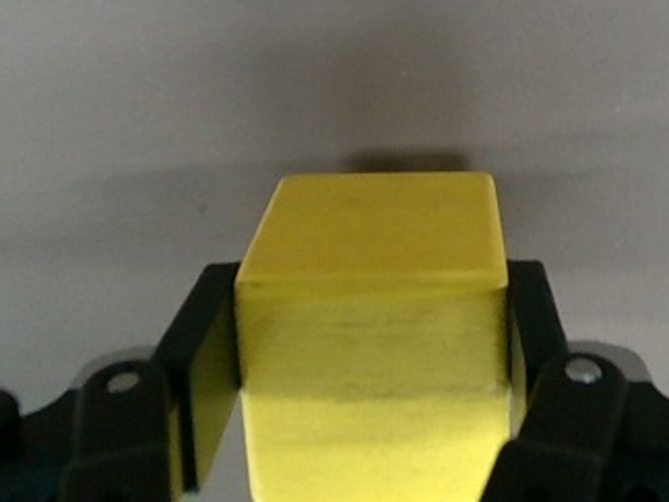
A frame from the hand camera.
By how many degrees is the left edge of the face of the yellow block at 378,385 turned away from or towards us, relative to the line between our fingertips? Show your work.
Normal (right, down, forward): x=-0.13, y=0.44, z=-0.89
Line between the fingertips: x=0.99, y=0.00, z=-0.11
Result: Away by 2°

